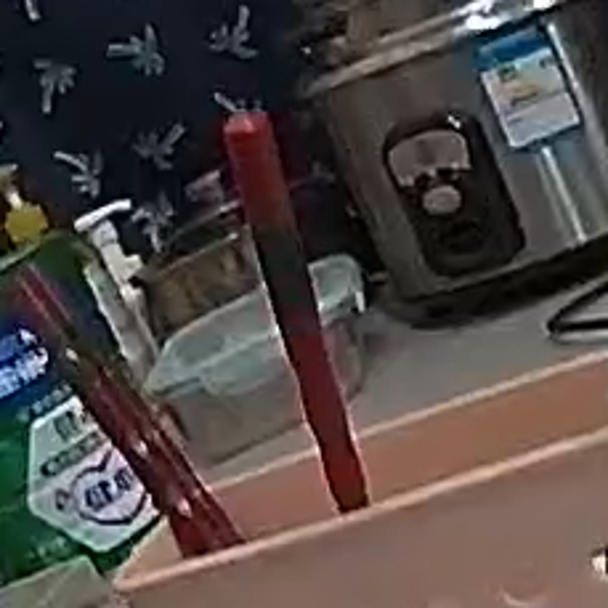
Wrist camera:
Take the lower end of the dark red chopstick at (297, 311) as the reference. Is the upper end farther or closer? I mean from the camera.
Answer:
closer
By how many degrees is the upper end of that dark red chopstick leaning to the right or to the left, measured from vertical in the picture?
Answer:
16 degrees left
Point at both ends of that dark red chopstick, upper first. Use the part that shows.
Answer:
(240, 110) and (357, 511)
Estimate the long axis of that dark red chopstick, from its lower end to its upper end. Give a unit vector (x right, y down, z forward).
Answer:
(-0.24, -0.80, -0.55)
